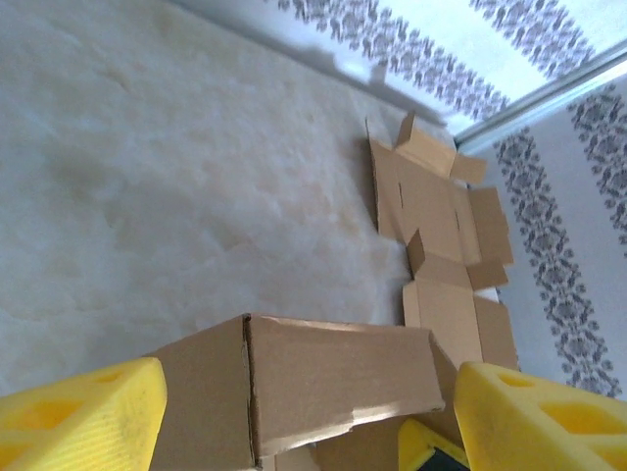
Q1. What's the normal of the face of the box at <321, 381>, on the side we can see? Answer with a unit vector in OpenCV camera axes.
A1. x=0.72, y=-0.36, z=-0.59

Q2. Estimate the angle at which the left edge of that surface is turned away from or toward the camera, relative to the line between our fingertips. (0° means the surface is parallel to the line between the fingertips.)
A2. 45° toward the camera

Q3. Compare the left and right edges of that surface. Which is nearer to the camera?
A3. the left edge

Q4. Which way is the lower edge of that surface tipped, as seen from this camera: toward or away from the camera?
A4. toward the camera

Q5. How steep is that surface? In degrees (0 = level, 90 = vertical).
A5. 9°

